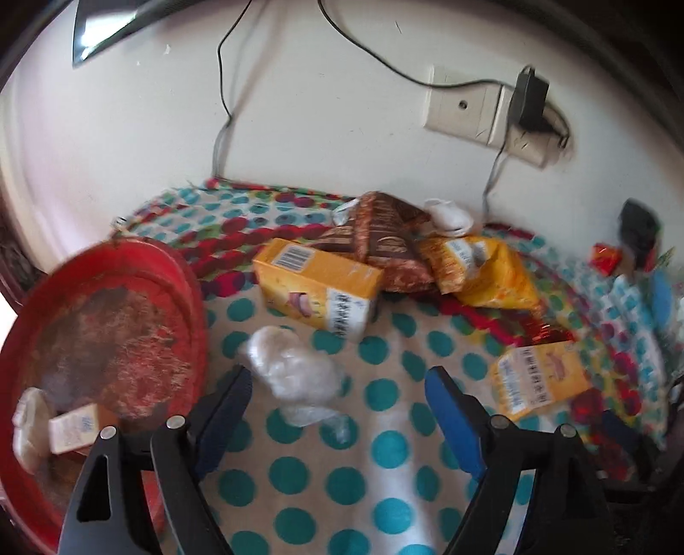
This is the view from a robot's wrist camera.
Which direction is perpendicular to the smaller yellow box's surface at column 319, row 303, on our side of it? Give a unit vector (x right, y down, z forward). [-0.38, 0.60, -0.70]
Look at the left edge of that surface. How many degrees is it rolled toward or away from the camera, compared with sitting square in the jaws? 23° away
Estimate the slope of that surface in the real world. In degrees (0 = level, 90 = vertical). 88°
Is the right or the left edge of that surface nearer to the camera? right
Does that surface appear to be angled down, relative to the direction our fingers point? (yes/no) yes
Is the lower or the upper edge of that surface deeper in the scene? lower
